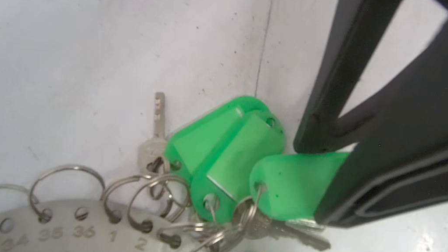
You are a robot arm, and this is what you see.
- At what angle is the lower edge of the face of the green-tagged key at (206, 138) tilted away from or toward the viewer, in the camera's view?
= 22° toward the viewer
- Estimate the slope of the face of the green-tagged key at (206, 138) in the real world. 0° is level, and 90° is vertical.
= 4°
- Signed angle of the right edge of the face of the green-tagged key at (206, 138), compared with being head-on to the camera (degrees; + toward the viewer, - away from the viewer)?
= 4
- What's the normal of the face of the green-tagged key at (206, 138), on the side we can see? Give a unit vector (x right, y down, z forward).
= [-0.01, -0.41, -0.91]
